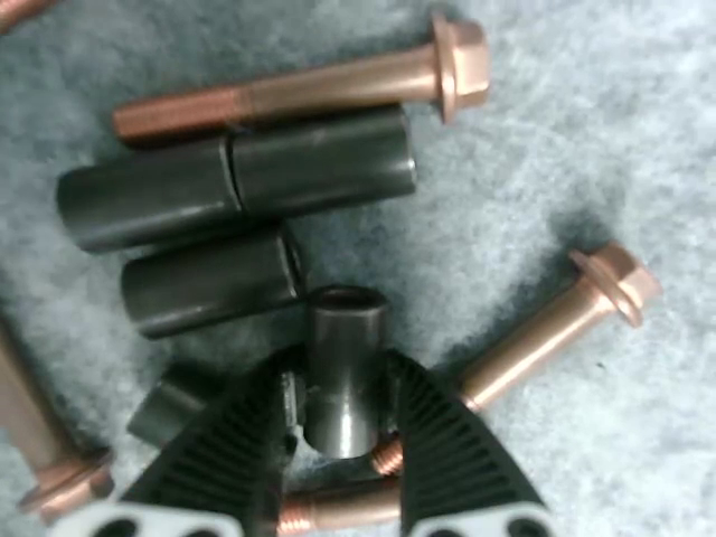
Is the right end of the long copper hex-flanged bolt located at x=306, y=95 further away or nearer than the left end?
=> Nearer
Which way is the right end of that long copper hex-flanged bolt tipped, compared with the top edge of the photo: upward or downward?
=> Up
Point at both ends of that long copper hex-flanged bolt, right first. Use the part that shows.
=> x=489, y=66 and x=113, y=125
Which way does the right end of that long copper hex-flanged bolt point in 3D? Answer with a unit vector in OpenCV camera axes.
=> x=0.98, y=-0.11, z=-0.15
